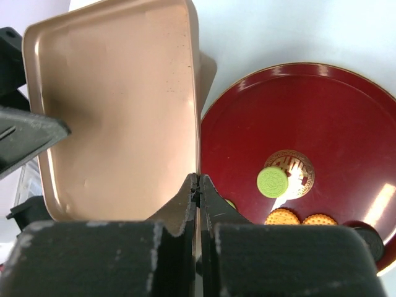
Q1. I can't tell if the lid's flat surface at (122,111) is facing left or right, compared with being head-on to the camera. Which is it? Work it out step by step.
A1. Normal (right, down, forward): x=-0.41, y=0.20, z=-0.89
Result: Left

